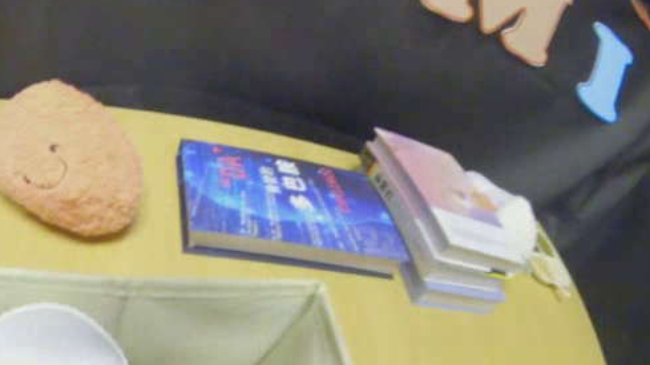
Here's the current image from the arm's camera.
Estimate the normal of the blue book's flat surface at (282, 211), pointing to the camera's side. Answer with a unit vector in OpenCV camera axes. (0.42, -0.75, -0.51)
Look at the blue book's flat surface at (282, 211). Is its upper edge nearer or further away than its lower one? further away
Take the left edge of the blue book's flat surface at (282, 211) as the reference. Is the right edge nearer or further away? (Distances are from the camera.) further away
